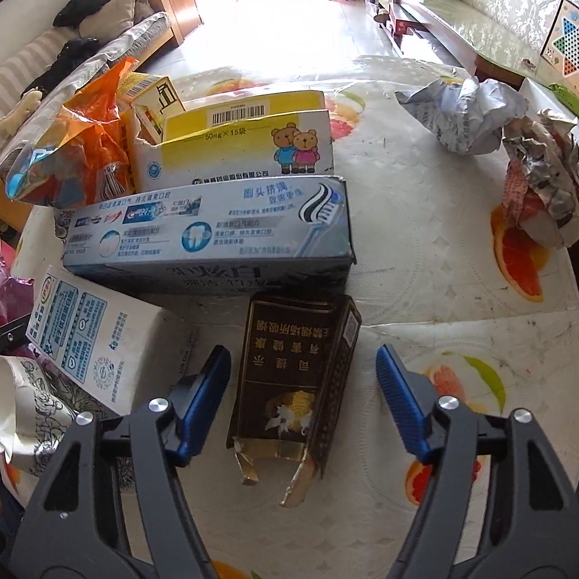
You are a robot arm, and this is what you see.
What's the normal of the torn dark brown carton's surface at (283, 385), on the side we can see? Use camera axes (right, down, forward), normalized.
(0.00, -0.28, -0.96)

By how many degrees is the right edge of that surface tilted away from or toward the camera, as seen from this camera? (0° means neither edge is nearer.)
1° toward

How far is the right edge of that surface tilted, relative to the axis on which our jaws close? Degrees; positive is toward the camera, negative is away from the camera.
-3

